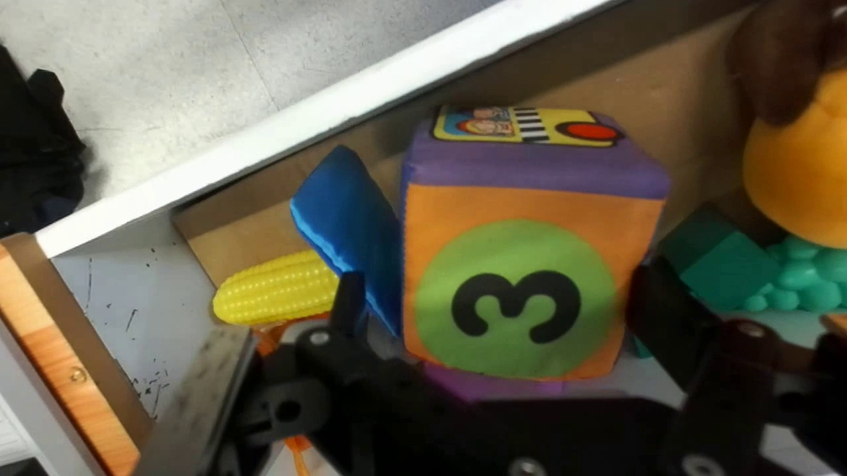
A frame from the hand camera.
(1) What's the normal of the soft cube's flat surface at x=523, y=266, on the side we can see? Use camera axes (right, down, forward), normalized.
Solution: (-0.10, 0.44, -0.89)
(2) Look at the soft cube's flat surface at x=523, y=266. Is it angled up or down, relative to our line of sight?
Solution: down
